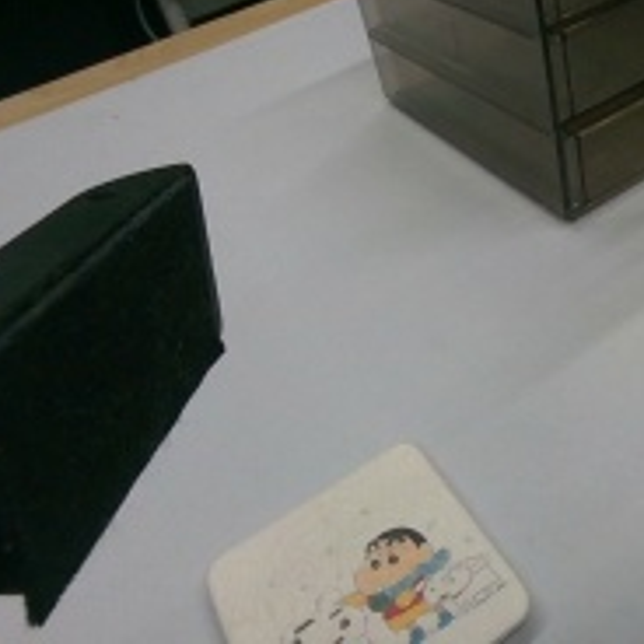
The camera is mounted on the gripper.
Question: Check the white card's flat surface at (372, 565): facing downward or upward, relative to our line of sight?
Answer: Up

